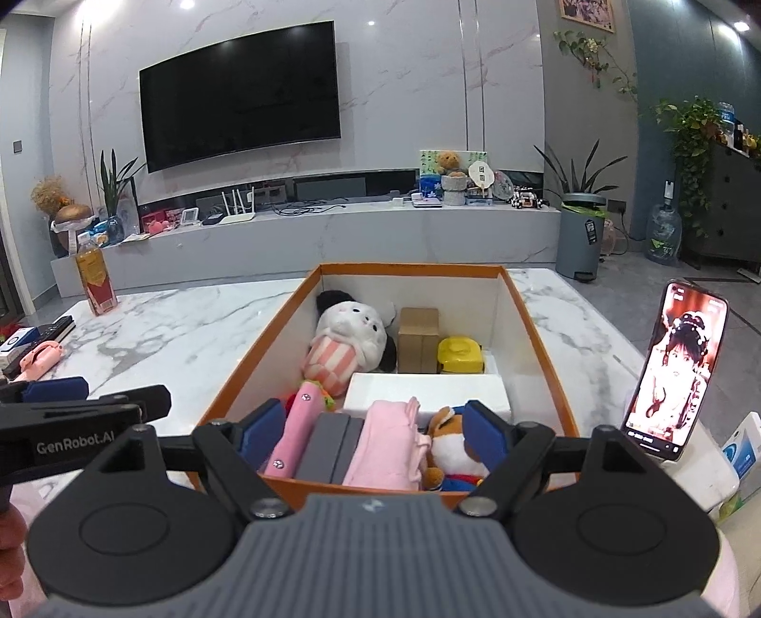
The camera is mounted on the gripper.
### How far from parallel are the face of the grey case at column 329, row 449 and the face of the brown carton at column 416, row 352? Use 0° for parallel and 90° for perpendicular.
87 degrees

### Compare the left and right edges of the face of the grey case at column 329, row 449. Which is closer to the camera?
The right edge

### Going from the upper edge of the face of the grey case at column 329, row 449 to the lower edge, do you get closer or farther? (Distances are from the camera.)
Closer

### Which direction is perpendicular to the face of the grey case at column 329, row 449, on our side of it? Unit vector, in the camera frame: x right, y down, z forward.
[-0.09, -0.93, -0.35]

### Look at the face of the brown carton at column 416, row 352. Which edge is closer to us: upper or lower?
The upper edge

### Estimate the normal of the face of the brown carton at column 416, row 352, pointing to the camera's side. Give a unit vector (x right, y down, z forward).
[-0.14, 0.41, -0.90]

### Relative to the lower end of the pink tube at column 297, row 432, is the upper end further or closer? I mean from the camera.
Further

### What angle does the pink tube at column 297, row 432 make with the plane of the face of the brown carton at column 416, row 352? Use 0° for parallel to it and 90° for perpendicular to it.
87 degrees

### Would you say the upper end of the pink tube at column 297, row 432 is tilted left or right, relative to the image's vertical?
Right

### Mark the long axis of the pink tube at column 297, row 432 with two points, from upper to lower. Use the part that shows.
column 316, row 383 and column 279, row 481

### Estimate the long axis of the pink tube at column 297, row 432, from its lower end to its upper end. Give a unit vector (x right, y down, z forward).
[0.10, -0.45, 0.89]

